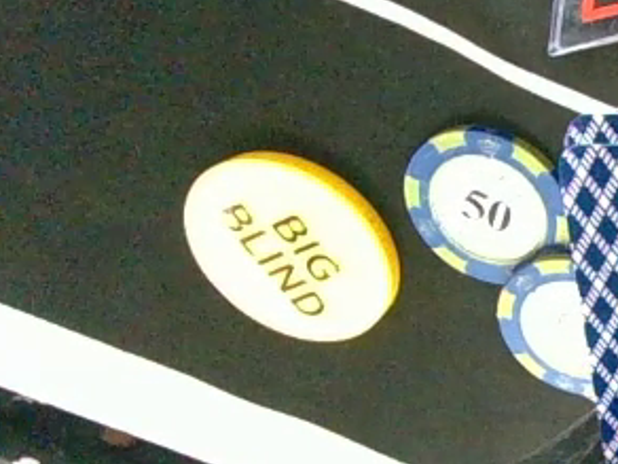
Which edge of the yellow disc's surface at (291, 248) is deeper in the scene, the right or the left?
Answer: Left
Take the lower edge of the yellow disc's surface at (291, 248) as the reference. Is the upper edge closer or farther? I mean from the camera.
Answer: Closer
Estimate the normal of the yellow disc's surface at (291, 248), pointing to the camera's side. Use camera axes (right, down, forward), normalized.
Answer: (-0.53, 0.47, -0.71)
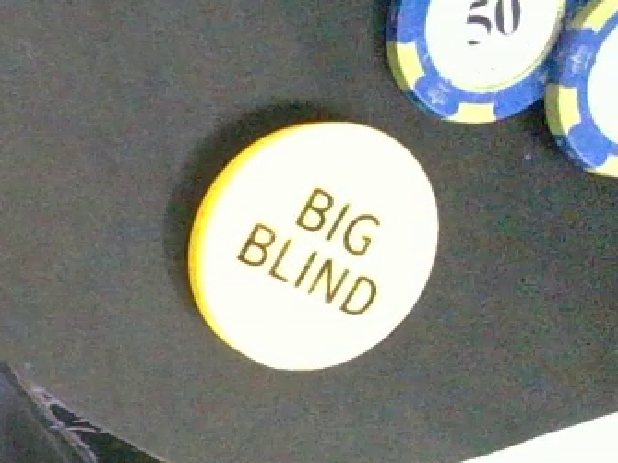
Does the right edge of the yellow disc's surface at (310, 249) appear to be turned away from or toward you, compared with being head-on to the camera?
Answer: Away
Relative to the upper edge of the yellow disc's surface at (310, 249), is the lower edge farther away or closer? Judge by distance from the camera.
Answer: Farther away
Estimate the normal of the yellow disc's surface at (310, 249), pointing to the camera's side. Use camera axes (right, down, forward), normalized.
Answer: (0.58, 0.15, -0.80)
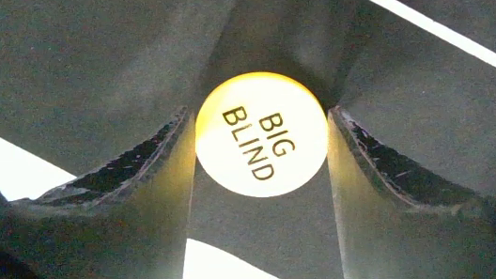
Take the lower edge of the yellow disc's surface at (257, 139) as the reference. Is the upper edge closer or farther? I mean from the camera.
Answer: Closer
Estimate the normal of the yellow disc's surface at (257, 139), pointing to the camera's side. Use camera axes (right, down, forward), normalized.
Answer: (-0.05, 0.42, -0.91)
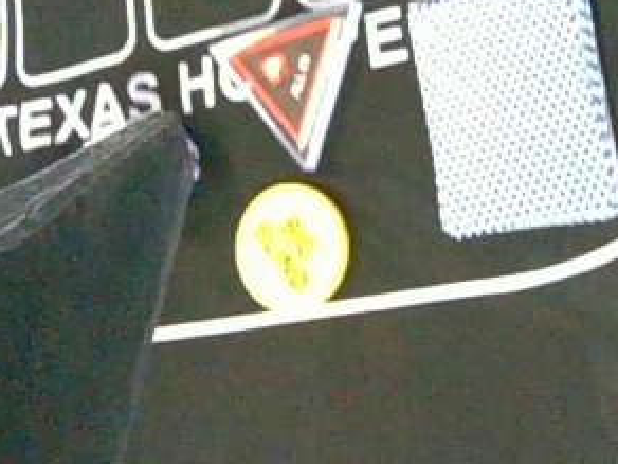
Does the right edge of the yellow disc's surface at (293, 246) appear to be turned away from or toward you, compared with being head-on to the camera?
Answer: Toward
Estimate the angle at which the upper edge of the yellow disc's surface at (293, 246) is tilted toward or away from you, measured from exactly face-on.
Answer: Toward by 2°
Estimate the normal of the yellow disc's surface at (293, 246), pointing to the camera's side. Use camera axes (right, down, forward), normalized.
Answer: (-0.49, 0.02, -0.87)
